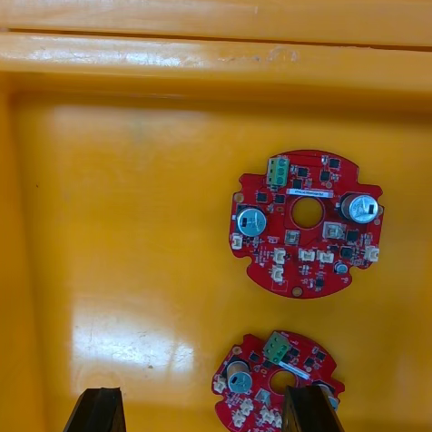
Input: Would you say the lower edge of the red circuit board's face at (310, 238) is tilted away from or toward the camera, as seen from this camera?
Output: Away from the camera.
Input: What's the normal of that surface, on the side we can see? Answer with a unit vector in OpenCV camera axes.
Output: x=-0.02, y=0.10, z=-0.99
